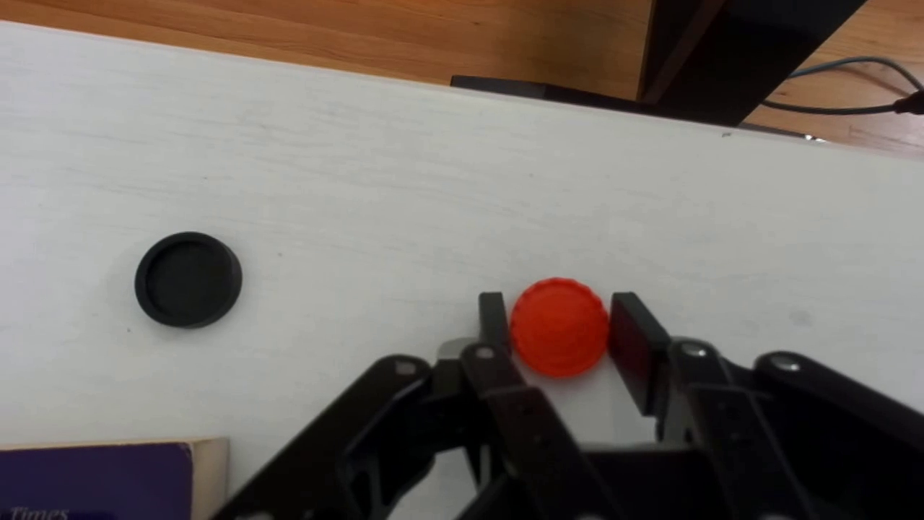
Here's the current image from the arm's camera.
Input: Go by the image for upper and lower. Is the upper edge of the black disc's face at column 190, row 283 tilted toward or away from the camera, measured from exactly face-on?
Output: away from the camera
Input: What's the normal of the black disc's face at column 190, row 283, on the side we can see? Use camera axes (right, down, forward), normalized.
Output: [0.03, -0.22, -0.98]
